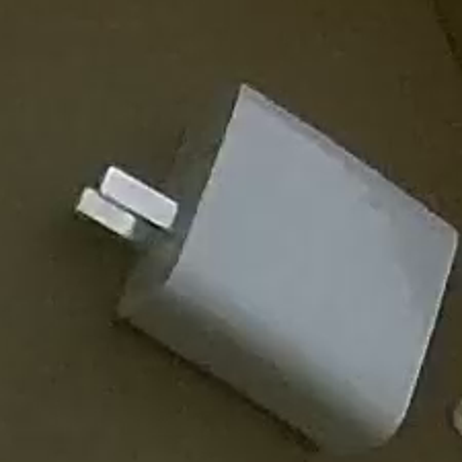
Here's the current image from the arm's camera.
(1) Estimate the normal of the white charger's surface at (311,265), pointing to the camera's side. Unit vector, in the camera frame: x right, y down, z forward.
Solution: x=0.43, y=-0.32, z=-0.84
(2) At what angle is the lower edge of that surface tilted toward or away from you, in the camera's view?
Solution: toward by 19 deg
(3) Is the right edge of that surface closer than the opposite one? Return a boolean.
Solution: false
